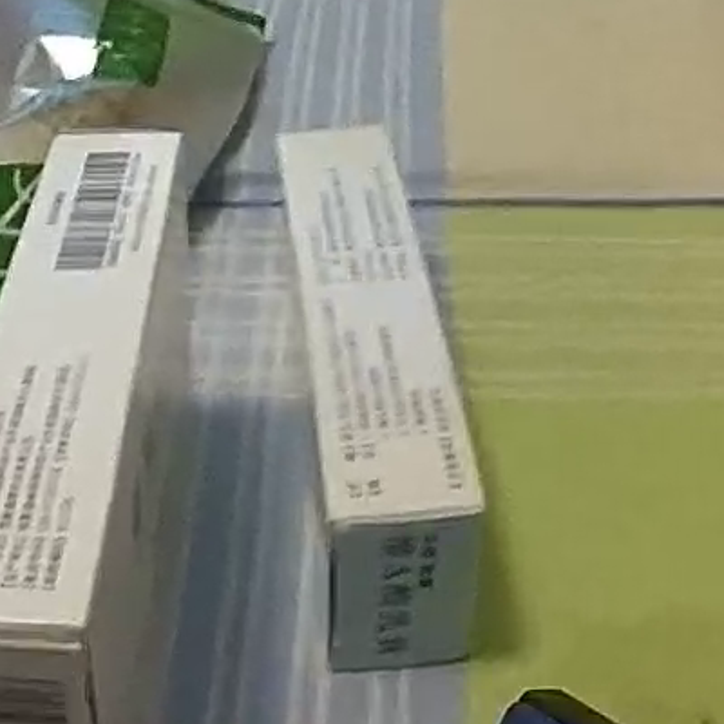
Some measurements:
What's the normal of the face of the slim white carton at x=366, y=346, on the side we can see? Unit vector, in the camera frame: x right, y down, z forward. [-0.01, -0.77, -0.64]
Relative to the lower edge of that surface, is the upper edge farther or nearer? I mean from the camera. Farther.
